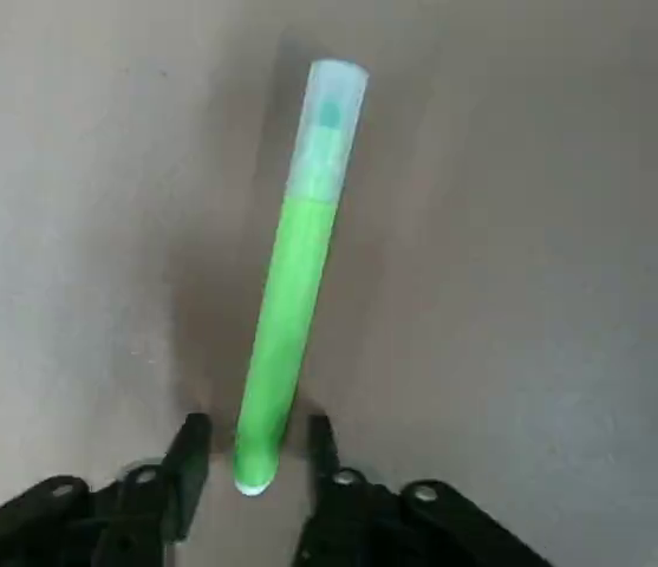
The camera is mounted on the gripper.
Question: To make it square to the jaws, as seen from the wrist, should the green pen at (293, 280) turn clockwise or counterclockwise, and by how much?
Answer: turn it CCW by 12 deg

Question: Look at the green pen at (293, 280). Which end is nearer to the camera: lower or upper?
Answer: upper

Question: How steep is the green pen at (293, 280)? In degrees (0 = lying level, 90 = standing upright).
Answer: 2 deg

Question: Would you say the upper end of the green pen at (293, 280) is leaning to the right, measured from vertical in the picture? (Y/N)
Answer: Y

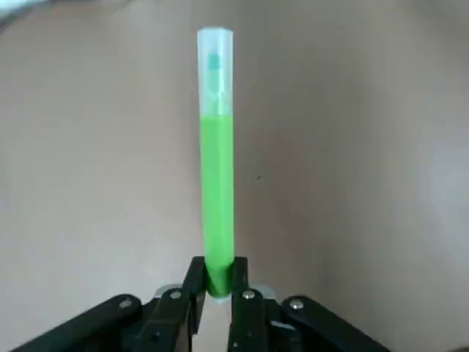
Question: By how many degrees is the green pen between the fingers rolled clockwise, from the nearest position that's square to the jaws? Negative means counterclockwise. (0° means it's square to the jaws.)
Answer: -1

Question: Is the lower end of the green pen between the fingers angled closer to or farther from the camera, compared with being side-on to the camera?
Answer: farther

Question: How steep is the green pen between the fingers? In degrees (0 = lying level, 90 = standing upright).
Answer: 12 deg

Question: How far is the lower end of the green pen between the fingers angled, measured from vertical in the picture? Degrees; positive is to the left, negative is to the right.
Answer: -2

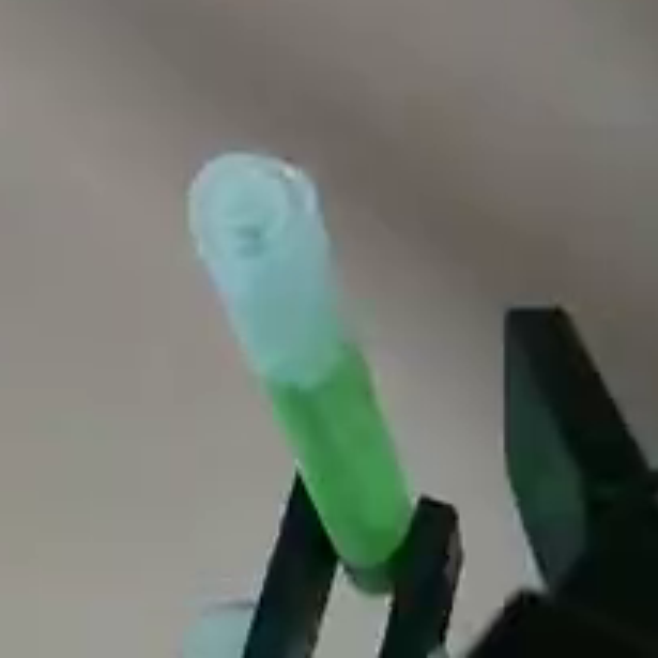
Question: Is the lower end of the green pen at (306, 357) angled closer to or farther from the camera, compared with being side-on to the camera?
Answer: farther

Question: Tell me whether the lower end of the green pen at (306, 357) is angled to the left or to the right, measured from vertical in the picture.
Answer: right

